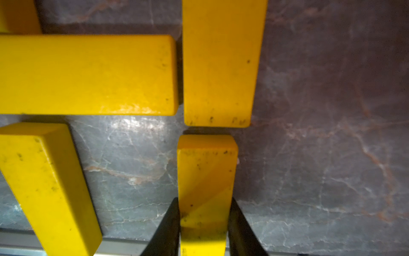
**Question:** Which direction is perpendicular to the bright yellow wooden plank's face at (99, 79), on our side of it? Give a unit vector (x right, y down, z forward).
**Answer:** [0.01, 0.36, -0.93]

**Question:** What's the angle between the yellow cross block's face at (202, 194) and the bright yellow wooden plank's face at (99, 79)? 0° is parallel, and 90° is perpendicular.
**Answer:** 7 degrees

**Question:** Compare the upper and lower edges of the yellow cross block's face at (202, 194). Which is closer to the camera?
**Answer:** upper

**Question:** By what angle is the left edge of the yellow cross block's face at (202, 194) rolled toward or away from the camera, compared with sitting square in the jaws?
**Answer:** 7 degrees toward

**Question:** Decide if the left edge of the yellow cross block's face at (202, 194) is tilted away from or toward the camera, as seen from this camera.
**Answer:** toward

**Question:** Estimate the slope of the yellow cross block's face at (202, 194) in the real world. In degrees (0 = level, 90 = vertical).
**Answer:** 7 degrees

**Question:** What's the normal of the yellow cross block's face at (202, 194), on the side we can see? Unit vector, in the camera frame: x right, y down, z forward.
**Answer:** [0.12, 0.39, -0.91]

